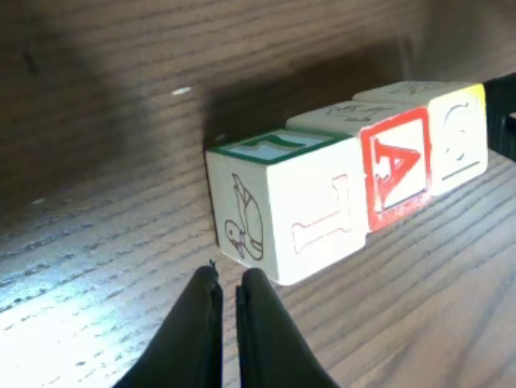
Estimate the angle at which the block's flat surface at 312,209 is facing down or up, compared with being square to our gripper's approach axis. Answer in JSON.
{"direction": "up", "degrees": 21}
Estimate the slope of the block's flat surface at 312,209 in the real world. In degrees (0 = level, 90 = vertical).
6 degrees
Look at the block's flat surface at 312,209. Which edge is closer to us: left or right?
The left edge
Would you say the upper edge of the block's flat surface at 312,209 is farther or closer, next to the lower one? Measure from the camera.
Closer
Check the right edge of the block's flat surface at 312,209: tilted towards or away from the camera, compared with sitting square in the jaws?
Away
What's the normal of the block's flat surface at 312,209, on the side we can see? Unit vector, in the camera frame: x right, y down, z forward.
(0.51, 0.21, -0.83)
